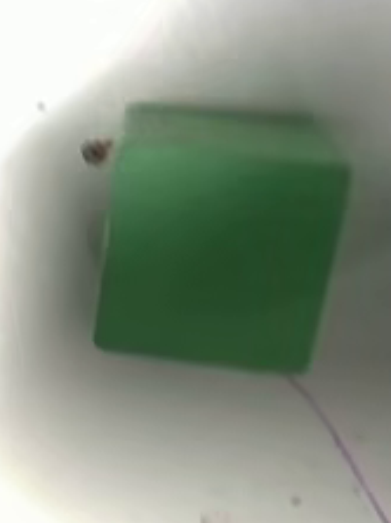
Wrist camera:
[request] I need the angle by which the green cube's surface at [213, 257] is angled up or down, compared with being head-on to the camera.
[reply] down by 20 deg
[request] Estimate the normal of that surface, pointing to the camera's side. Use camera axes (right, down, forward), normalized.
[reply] (0.06, 0.35, -0.93)
